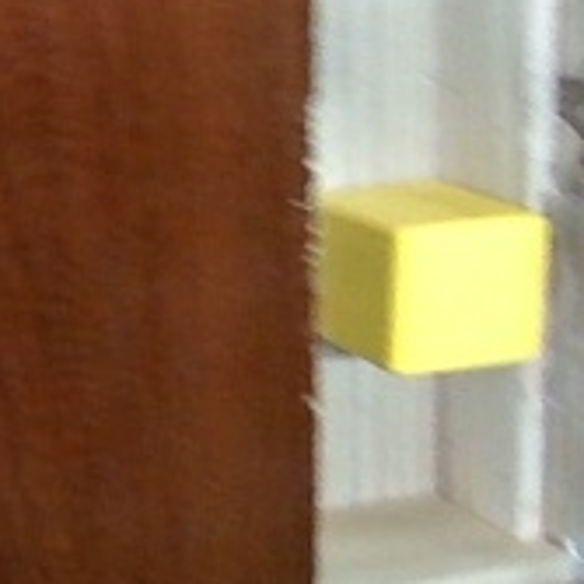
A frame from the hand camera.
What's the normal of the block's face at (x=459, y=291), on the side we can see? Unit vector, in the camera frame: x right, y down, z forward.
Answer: (0.50, 0.28, -0.82)
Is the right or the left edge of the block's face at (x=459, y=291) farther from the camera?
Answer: right
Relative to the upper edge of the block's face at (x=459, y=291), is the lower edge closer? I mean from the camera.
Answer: nope
